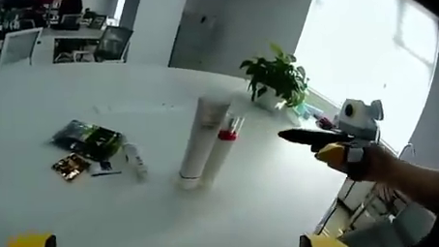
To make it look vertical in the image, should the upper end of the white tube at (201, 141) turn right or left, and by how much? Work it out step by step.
Ends: upper (217, 94); lower (184, 188)
Result: Turn it left by 19 degrees
